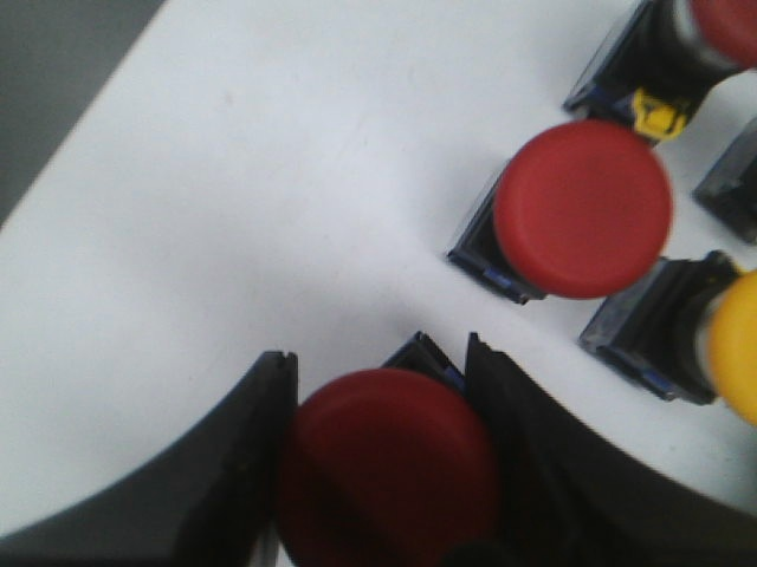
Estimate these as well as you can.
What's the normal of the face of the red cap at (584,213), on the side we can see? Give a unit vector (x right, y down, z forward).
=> x=0.02, y=0.07, z=-1.00
